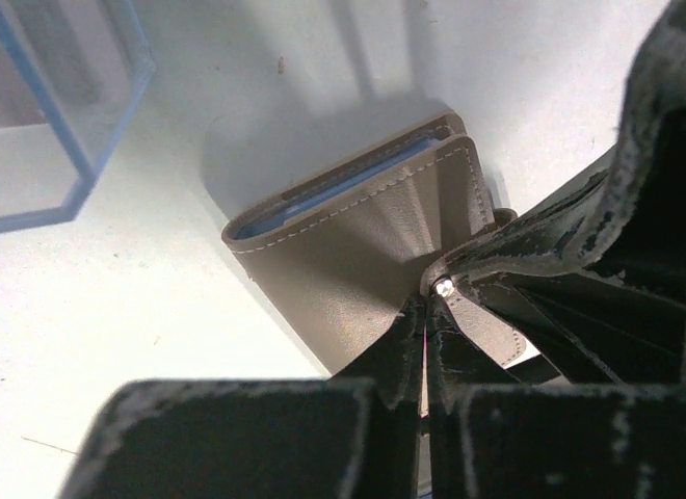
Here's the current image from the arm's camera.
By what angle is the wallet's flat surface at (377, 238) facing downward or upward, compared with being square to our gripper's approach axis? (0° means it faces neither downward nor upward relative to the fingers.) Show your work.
Normal (right, down, forward): x=0.24, y=0.47, z=-0.85
Fingers: x=0.12, y=-0.76, z=0.63
Result: 19 degrees upward.
